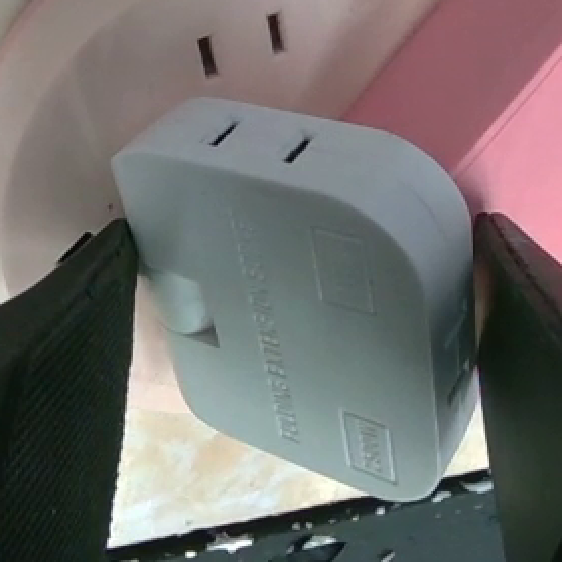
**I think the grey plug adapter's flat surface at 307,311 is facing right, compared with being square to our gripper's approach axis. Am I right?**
nope

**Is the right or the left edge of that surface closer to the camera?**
the right edge

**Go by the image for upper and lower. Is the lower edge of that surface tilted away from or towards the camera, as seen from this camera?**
away

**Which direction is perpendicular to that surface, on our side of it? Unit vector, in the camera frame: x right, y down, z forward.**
x=-0.47, y=0.61, z=-0.63

